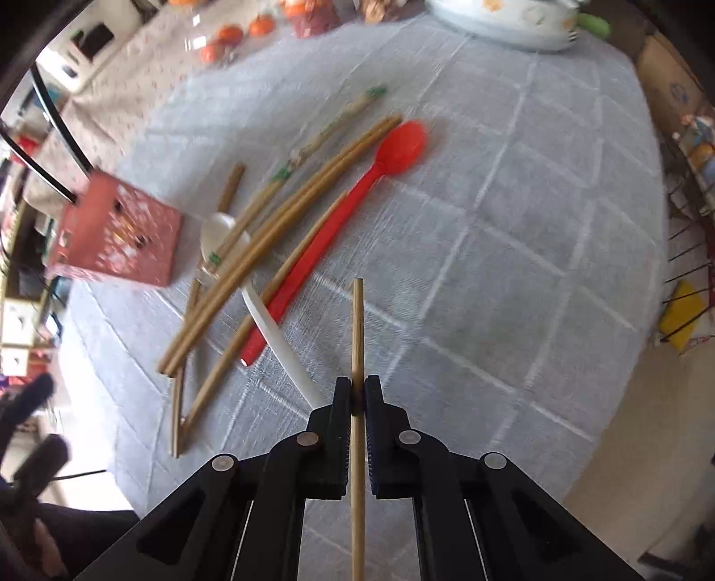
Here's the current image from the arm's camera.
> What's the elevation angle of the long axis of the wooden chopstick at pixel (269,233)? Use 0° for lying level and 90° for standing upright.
1 degree
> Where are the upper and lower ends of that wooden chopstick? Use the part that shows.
(400,115) and (163,375)
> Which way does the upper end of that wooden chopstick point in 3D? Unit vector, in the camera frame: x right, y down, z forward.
(0.69, -0.72, -0.01)
